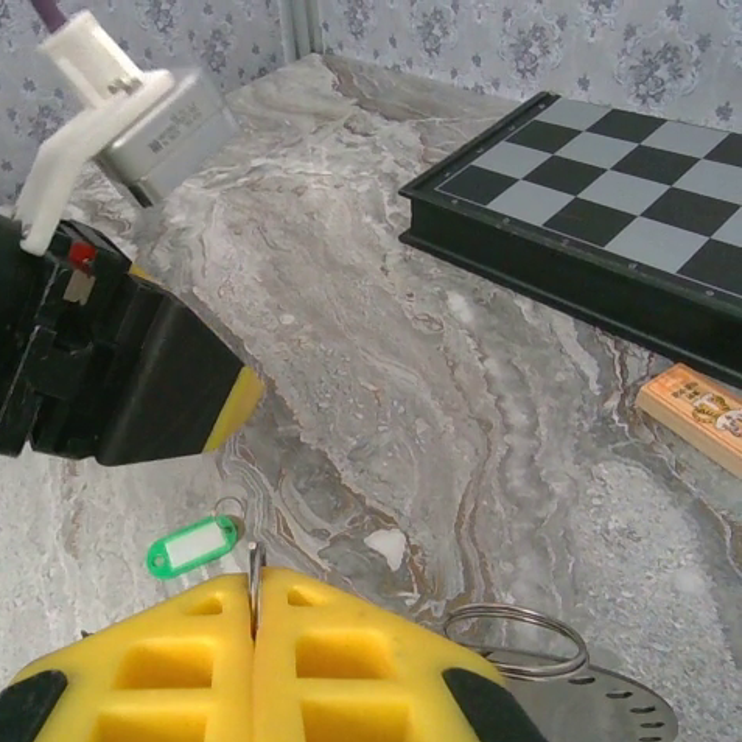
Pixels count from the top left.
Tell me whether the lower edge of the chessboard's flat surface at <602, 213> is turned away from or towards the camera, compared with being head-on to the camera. towards the camera
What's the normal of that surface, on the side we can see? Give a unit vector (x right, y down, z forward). x=-0.03, y=-0.68, z=-0.73
